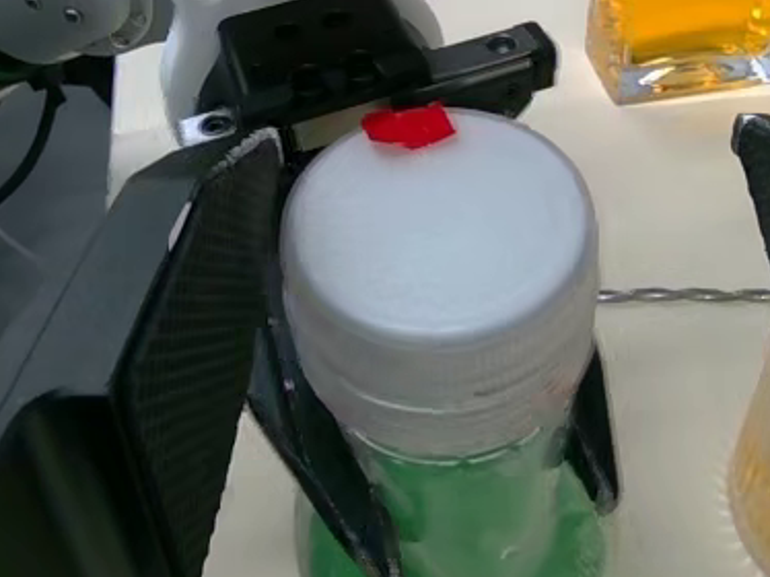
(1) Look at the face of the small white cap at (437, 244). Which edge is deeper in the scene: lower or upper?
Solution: upper
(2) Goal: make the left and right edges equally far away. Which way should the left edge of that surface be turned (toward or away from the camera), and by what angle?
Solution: turn it 5° toward the camera
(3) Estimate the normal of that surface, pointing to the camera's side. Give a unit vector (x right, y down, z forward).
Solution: (-0.12, -0.54, -0.83)
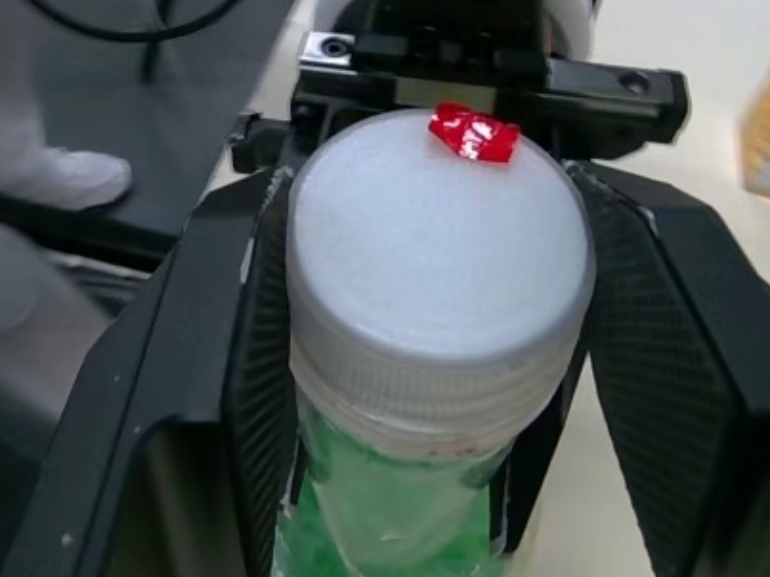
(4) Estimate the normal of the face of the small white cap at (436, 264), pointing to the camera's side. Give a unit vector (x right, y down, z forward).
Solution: (0.05, -0.53, -0.84)
